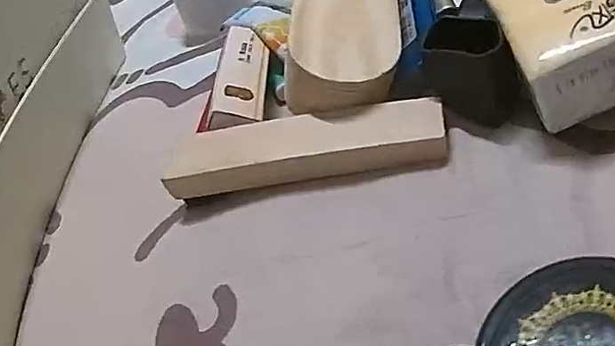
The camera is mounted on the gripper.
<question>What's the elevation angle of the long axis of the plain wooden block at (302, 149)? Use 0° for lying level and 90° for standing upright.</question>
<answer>6°</answer>
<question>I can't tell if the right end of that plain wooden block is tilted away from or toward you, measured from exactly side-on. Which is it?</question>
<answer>toward me</answer>
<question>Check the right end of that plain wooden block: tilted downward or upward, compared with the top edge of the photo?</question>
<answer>upward</answer>
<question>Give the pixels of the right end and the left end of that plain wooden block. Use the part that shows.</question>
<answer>(446, 127) and (162, 178)</answer>
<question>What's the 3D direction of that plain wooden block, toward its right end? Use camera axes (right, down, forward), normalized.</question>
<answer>x=0.96, y=-0.15, z=-0.25</answer>
